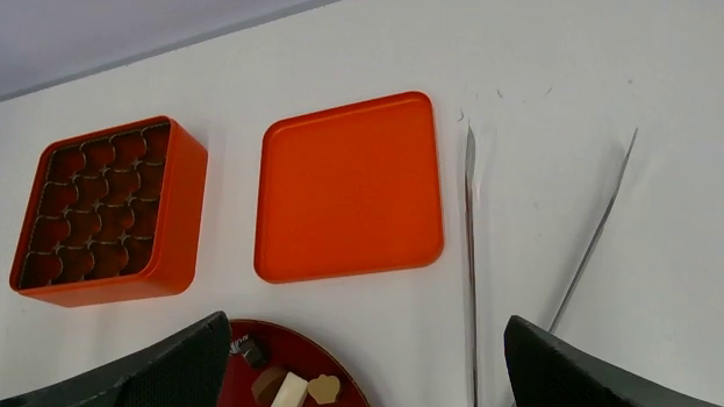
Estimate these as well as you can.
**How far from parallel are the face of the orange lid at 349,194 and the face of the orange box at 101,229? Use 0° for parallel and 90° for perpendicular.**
1 deg

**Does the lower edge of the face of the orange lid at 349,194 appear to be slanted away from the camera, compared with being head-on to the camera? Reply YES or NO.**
NO

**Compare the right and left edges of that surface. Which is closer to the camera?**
the right edge

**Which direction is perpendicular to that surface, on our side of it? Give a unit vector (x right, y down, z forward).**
(-0.30, -0.44, -0.84)

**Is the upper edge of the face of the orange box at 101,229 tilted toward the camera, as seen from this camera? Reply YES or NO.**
NO

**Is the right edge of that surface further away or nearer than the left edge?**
nearer

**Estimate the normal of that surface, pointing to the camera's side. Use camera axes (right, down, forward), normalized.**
(-0.29, -0.46, -0.84)

